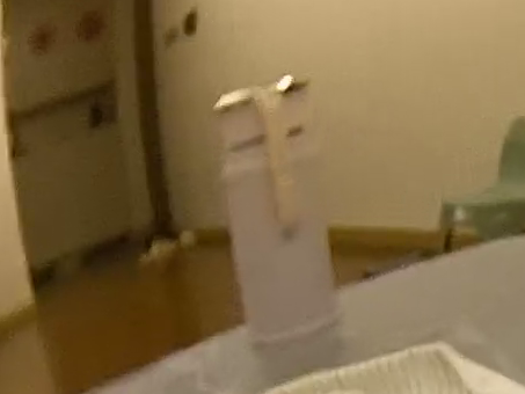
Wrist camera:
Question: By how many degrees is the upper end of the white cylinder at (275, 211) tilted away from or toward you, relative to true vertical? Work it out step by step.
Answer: Ends: upper (262, 85); lower (296, 337)
Axis, lower to upper (right, down, forward): (-0.20, -0.98, -0.07)
Up: (-0.20, -0.98, -0.07)
Result: 0 deg

